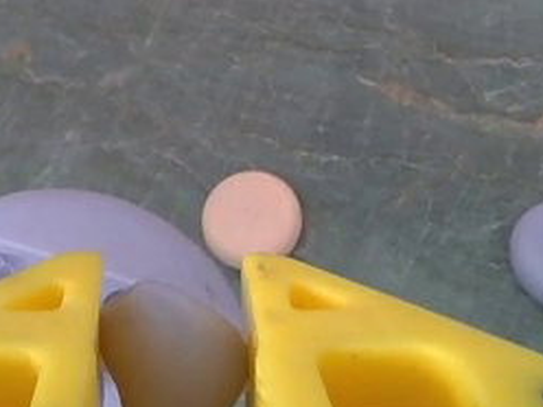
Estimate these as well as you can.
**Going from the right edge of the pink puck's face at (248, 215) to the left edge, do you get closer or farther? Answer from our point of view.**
Farther

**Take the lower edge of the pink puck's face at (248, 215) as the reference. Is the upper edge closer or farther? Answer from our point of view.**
Farther

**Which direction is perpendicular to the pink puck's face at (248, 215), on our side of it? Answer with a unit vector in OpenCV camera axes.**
x=-0.18, y=-0.43, z=-0.88

